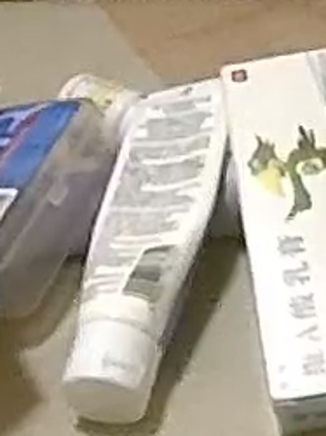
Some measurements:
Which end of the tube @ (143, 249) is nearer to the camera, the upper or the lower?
The lower end.

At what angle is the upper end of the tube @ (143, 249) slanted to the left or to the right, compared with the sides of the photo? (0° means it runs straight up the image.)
16 degrees to the right.

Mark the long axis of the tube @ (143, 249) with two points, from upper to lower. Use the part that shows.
(193, 75) and (96, 424)

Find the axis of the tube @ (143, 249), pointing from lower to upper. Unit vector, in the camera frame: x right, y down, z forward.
[0.19, -0.71, 0.68]

